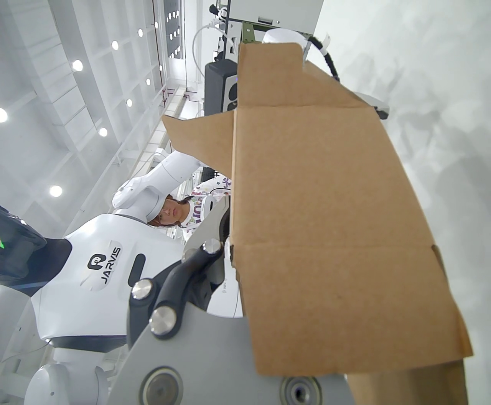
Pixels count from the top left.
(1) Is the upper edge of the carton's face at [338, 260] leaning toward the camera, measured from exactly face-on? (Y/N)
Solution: N
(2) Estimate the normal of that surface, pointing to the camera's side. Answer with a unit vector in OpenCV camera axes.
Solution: x=-0.01, y=-0.47, z=-0.88
